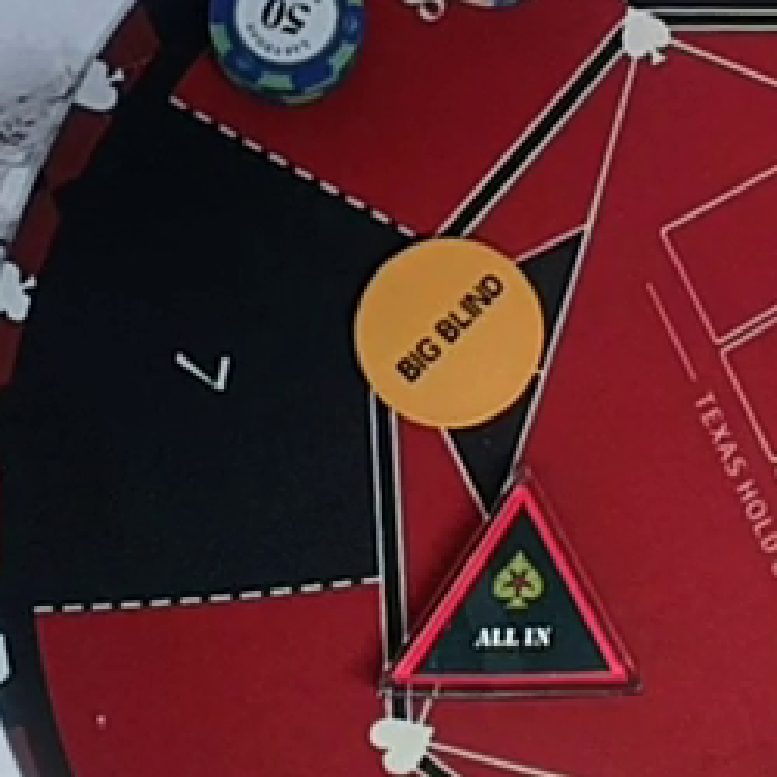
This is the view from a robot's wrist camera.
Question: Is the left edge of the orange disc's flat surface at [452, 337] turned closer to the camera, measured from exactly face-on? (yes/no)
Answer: Yes.

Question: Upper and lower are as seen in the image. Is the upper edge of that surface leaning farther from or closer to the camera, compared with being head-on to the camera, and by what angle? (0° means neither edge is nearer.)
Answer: Farther from the camera by 4°.

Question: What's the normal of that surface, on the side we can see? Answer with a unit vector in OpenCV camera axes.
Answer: x=0.10, y=-0.02, z=-0.99

